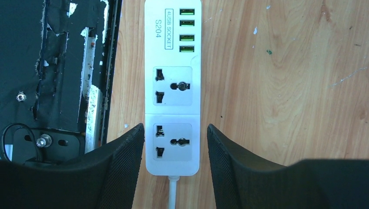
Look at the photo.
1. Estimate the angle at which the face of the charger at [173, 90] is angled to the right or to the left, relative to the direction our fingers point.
1° to the left
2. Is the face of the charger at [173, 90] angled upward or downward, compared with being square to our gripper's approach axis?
Upward
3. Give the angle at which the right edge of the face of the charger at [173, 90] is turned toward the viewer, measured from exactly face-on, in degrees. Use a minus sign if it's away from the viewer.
4
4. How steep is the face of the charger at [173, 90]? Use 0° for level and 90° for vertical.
0°
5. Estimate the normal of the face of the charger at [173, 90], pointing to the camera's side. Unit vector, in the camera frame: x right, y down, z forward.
(-0.01, 0.08, -1.00)
